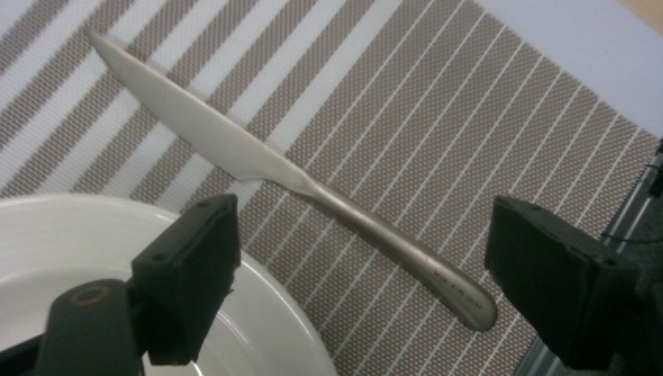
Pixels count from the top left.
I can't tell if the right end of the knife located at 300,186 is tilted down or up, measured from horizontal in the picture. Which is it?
down
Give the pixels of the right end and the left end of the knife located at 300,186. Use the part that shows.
501,312 and 75,45
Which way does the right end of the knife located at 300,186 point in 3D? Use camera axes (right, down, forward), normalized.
[0.85, 0.53, 0.00]
